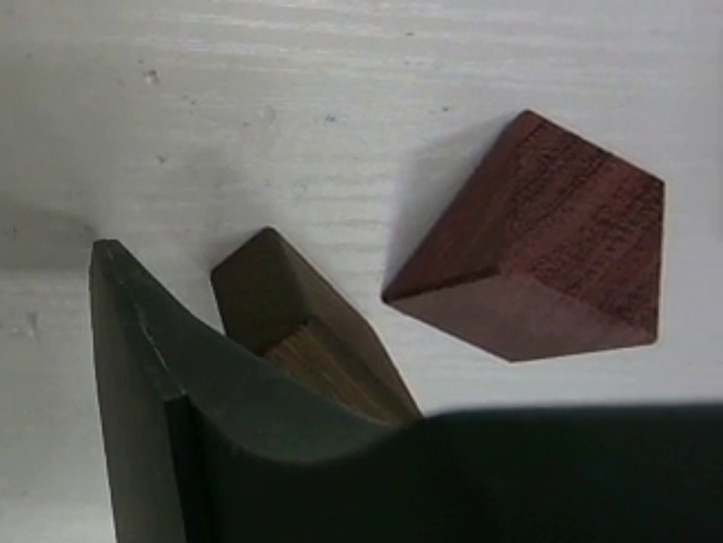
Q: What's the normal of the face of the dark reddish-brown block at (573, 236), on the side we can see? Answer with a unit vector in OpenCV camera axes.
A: x=0.57, y=-0.21, z=-0.80
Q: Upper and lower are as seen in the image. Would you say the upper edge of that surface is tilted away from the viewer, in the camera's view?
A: Yes.
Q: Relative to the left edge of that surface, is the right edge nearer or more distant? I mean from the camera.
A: More distant.
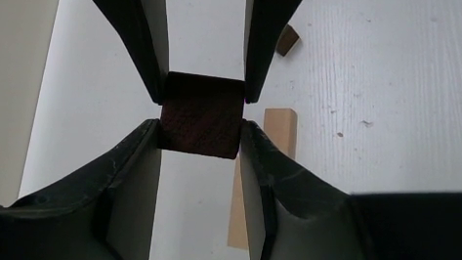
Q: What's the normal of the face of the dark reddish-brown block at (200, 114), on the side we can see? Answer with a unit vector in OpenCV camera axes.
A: x=0.02, y=-0.08, z=-1.00
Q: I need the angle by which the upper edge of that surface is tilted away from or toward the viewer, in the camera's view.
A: Away from the viewer by 7 deg.
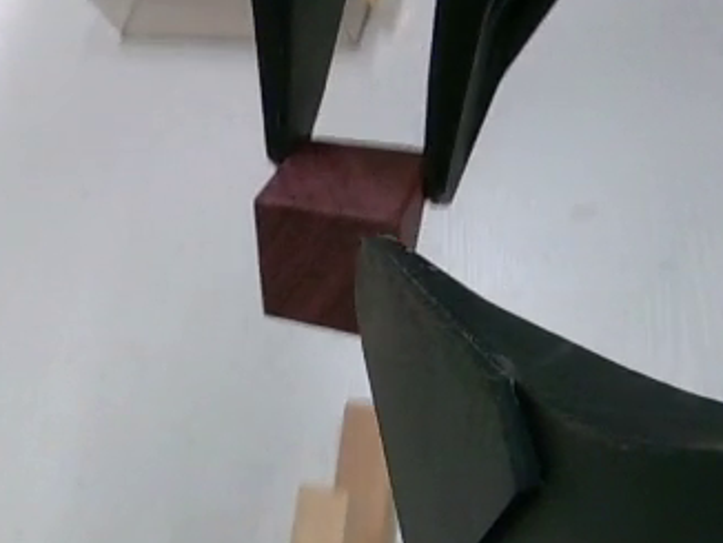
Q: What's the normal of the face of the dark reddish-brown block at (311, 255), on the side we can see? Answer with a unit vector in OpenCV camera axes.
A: x=-0.29, y=0.58, z=-0.76
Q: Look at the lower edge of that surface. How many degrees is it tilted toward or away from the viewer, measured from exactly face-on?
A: Away from the viewer by 37 deg.
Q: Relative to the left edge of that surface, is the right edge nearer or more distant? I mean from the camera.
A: Nearer.
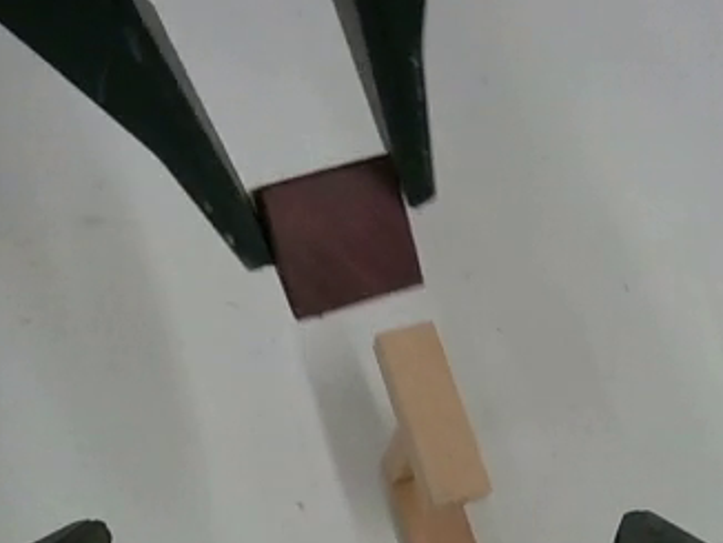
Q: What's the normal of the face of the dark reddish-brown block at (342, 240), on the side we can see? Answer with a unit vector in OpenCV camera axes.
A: x=0.12, y=0.02, z=-0.99
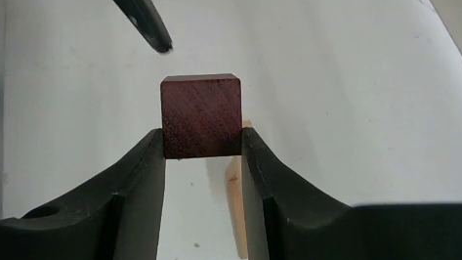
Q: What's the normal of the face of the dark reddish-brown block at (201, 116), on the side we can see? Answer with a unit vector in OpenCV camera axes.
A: x=0.08, y=0.19, z=-0.98
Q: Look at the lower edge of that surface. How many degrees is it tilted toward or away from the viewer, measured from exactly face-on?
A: Away from the viewer by 9 deg.
